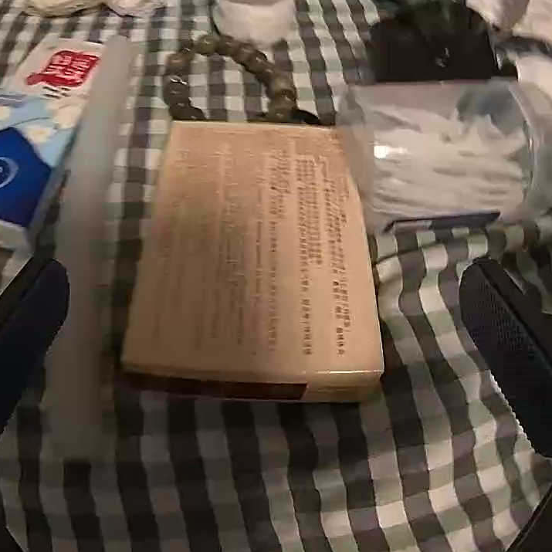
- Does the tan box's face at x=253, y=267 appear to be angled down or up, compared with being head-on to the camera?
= up
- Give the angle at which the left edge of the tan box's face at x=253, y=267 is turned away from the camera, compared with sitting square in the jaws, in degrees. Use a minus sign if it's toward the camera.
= -2
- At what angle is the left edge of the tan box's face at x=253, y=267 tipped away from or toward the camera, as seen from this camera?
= 2° toward
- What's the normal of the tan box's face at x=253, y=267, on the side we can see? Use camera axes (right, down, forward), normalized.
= [0.07, -0.49, -0.87]
